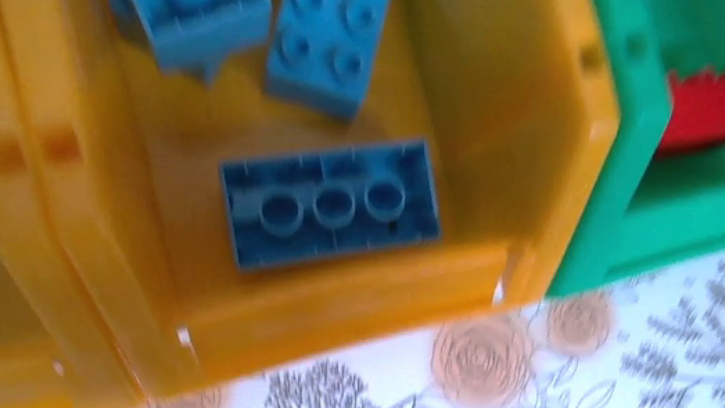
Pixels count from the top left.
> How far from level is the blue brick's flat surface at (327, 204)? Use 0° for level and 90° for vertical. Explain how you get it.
Normal (right, down, forward): (0.19, -0.24, -0.95)
Up: (0.22, -0.18, -0.96)
Result: 4°
